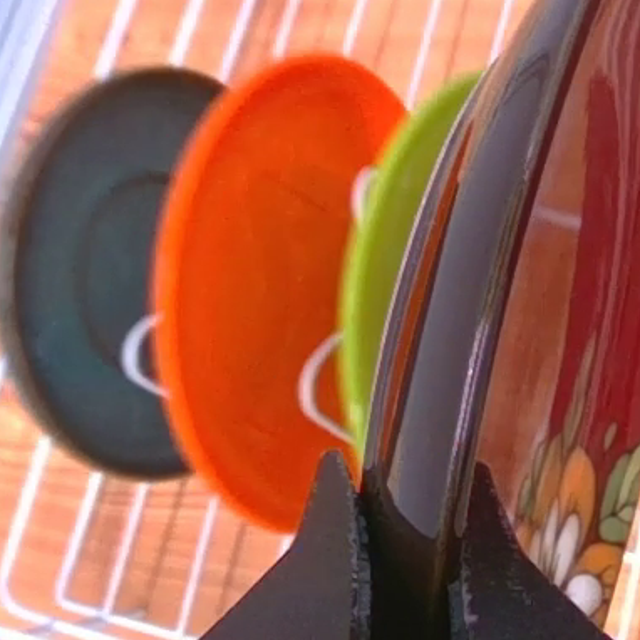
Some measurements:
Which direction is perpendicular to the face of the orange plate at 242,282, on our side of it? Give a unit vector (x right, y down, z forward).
(0.77, 0.08, -0.63)
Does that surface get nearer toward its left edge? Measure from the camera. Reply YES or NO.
YES
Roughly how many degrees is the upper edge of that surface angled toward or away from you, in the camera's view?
5 degrees toward me
